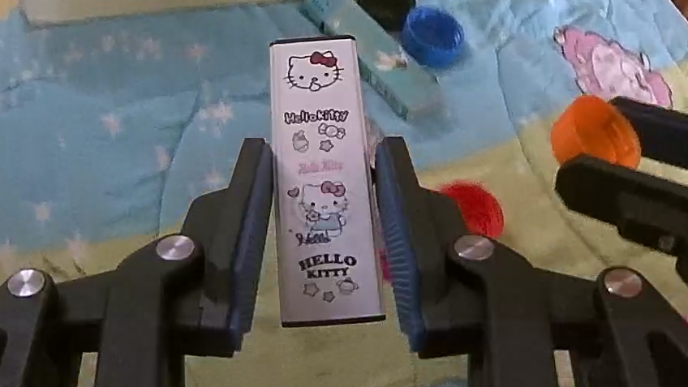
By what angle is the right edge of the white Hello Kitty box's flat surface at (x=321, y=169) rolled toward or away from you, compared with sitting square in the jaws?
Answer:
3 degrees away
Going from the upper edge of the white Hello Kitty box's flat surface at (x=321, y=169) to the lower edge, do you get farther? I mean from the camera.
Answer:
no
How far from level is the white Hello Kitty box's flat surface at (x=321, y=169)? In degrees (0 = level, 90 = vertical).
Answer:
10 degrees
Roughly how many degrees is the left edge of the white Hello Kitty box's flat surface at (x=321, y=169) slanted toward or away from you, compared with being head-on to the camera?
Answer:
4 degrees toward
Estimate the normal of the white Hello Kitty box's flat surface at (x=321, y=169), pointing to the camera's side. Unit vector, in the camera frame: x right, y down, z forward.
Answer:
(0.10, -0.30, -0.95)
